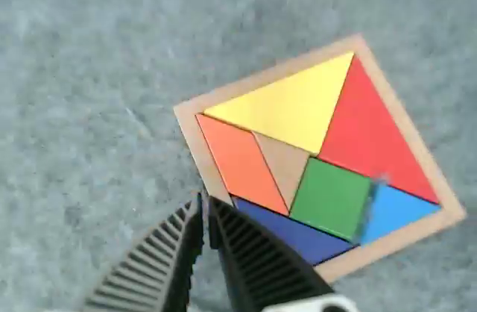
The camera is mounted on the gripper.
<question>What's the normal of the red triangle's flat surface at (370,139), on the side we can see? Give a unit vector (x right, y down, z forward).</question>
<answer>(0.00, -0.28, -0.96)</answer>
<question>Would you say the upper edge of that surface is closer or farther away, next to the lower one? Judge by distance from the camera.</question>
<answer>Farther away</answer>
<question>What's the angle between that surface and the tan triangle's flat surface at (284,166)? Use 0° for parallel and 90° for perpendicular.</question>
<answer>2 degrees</answer>
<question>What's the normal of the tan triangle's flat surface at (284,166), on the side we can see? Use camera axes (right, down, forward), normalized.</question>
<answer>(-0.01, -0.26, -0.97)</answer>
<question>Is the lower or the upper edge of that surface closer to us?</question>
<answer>Lower</answer>
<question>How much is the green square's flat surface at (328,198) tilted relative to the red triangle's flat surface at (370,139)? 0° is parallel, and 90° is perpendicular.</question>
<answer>2 degrees</answer>
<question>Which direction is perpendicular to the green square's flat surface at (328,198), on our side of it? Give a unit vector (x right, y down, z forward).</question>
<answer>(-0.02, -0.26, -0.97)</answer>
